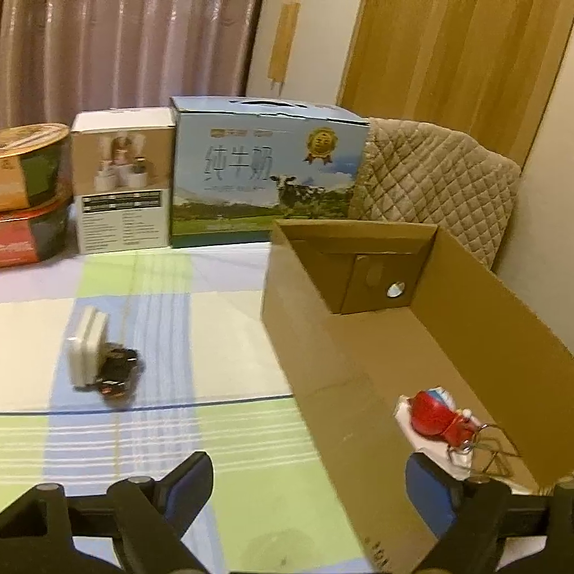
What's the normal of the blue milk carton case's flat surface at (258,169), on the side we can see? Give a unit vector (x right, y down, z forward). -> [0.34, 0.56, -0.75]
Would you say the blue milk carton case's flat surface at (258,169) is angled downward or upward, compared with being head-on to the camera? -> Downward
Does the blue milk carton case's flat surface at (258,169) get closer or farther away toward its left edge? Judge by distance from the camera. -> Closer
